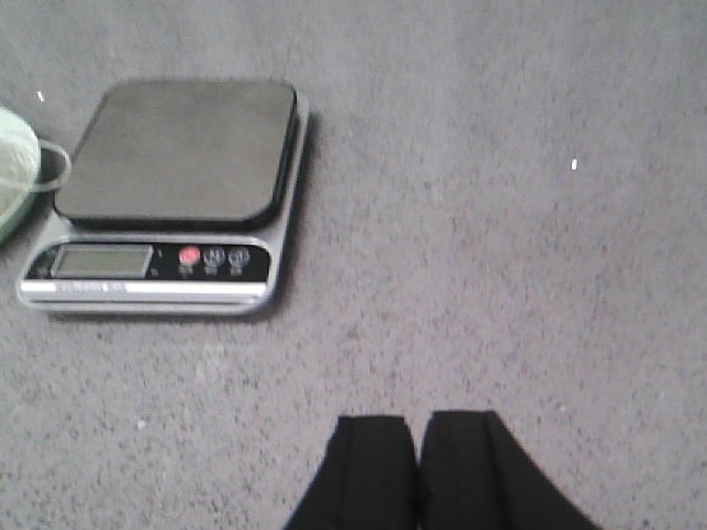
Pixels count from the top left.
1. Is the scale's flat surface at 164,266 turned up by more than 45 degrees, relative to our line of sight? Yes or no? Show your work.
Normal (right, down, forward): x=-0.08, y=-0.55, z=-0.83
Result: No.
